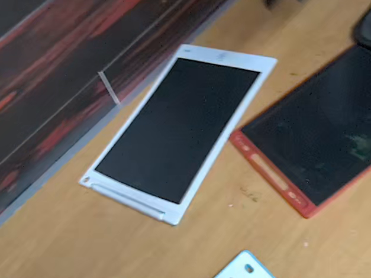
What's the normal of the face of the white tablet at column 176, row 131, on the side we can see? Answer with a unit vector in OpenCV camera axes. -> [-0.30, -0.65, -0.69]
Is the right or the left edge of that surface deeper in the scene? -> the left edge
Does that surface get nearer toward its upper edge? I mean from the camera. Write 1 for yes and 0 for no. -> 0
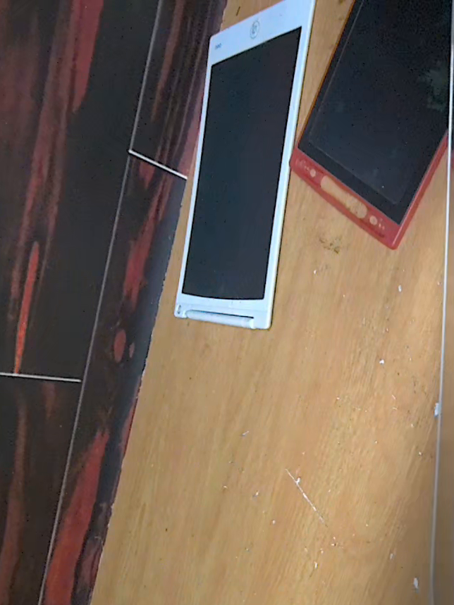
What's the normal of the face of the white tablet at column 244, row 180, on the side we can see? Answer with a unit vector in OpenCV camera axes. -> [-0.85, -0.19, -0.48]
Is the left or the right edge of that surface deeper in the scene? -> the left edge
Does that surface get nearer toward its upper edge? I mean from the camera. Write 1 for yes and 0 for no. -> 0
